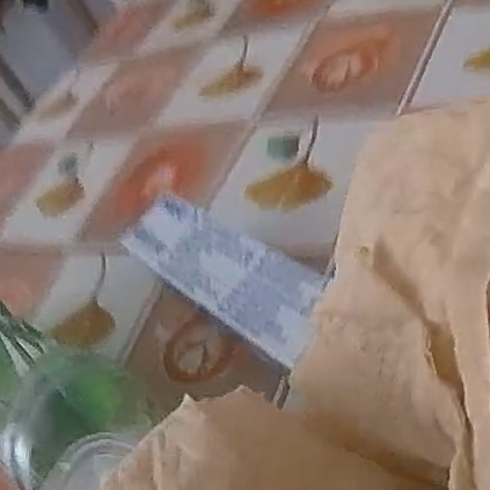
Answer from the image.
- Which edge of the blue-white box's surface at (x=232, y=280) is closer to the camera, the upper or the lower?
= the lower edge
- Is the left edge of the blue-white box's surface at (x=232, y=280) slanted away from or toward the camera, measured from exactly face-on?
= away from the camera
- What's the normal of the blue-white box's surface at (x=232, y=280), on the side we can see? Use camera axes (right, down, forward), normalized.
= (-0.47, -0.61, -0.63)
